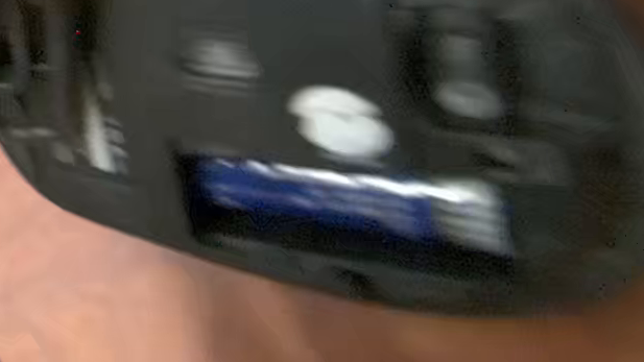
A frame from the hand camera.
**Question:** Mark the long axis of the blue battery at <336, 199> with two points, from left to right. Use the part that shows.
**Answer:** <195, 178> and <509, 225>

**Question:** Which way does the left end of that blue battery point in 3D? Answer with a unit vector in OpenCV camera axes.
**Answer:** x=-1.00, y=-0.05, z=0.02

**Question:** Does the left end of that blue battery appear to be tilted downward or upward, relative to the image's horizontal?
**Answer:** upward

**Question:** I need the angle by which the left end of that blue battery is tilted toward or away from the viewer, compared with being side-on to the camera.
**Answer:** 1° away from the viewer

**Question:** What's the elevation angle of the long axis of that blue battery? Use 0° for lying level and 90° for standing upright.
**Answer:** 8°

